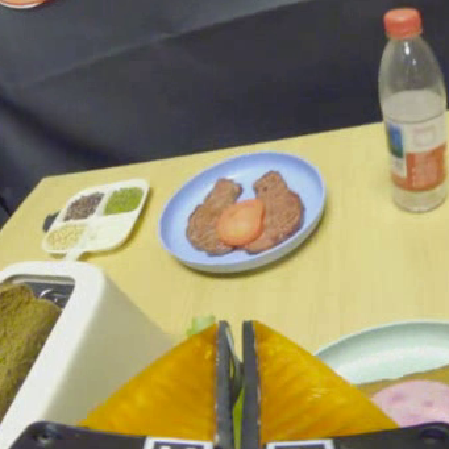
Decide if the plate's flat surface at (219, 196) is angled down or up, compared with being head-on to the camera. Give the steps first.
Normal (right, down, forward): x=-0.33, y=-0.67, z=-0.66
Result: Up.
